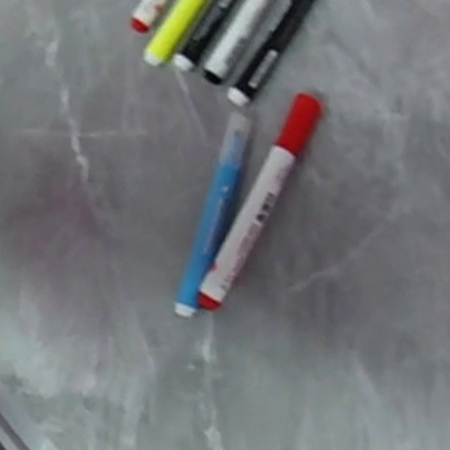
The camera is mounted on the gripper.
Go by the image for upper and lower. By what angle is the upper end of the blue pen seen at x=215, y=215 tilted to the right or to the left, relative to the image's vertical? Right by 17 degrees
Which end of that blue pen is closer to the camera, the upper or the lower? Lower
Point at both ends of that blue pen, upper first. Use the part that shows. x=243, y=114 and x=181, y=315
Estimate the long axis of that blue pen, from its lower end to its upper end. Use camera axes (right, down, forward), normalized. [0.29, -0.93, 0.22]
